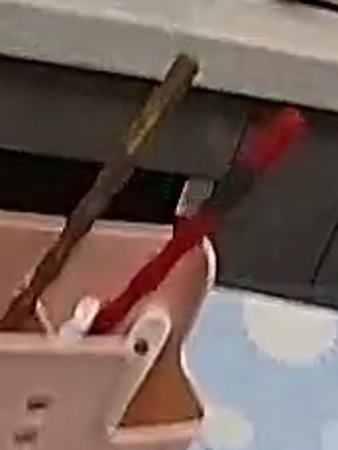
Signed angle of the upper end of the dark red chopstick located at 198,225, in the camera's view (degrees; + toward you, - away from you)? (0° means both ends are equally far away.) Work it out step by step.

Ends: upper 298,111; lower 95,337
Axis, lower to upper (right, down, forward): (0.67, -0.73, -0.11)
Result: 6

